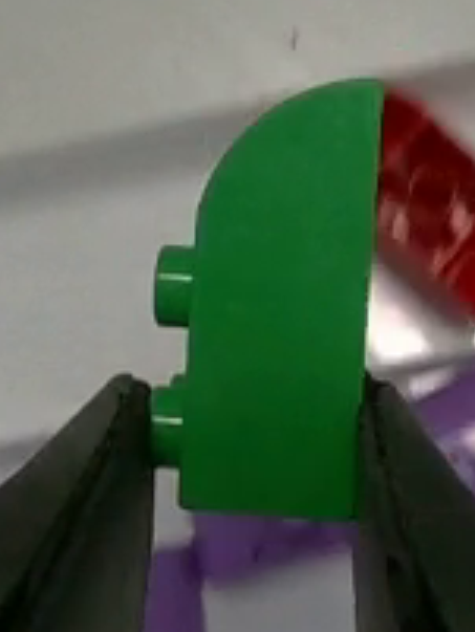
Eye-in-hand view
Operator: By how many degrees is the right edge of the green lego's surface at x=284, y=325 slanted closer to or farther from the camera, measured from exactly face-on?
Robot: 3° closer
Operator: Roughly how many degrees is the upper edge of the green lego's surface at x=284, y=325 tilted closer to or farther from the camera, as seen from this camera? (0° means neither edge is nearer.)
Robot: 3° farther
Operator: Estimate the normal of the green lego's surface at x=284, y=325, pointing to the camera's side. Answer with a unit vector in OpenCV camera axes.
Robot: (-0.09, -0.05, -0.99)
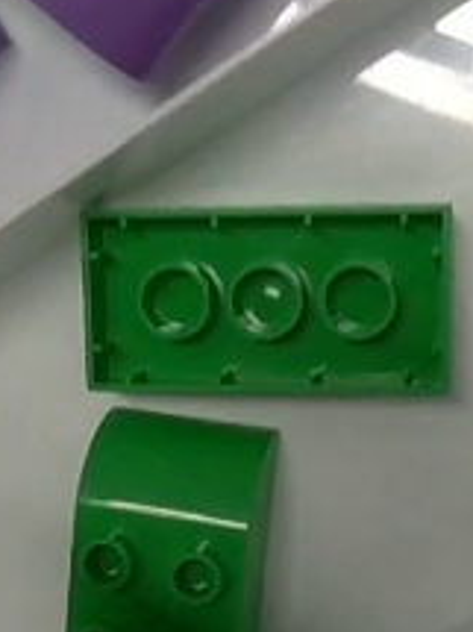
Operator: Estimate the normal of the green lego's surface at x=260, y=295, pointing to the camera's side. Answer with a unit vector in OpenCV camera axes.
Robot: (-0.22, 0.15, -0.96)
